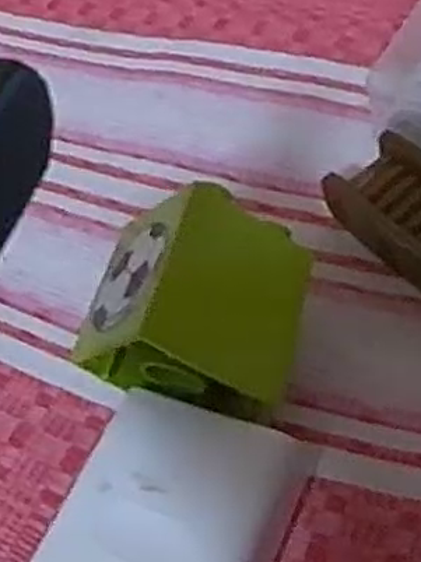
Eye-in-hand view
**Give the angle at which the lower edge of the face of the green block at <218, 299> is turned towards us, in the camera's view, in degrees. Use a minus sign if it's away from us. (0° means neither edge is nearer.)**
17

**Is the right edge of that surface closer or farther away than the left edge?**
Farther away.

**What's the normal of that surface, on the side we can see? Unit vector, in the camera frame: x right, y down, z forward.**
[0.49, -0.27, -0.83]

